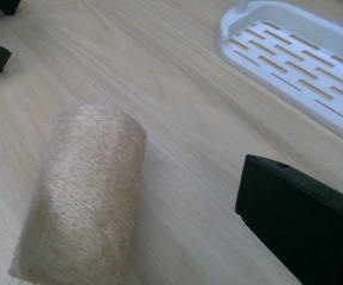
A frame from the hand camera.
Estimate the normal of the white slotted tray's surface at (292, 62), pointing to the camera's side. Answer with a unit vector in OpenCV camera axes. x=0.15, y=-0.51, z=-0.85
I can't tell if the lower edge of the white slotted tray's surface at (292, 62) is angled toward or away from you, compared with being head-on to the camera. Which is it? Toward me.
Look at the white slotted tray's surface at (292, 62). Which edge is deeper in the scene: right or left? The right edge.
